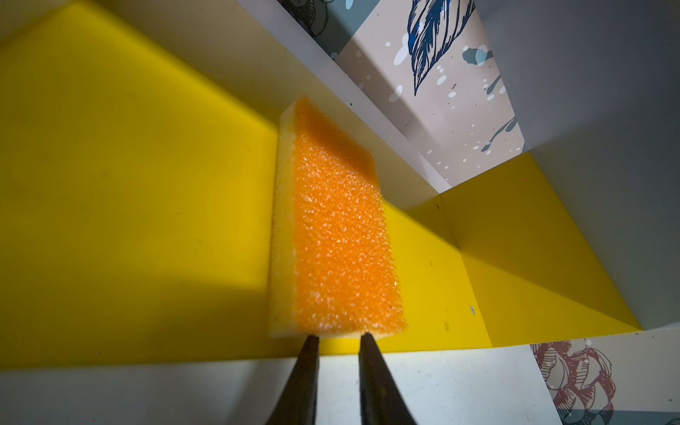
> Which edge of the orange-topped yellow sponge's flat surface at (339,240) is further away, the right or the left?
Right.
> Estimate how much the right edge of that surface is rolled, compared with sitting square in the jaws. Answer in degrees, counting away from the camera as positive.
43
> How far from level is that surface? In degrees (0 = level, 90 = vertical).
3 degrees.
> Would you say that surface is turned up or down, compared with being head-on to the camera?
Up.
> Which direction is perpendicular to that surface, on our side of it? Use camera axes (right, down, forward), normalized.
(0.69, -0.39, -0.61)
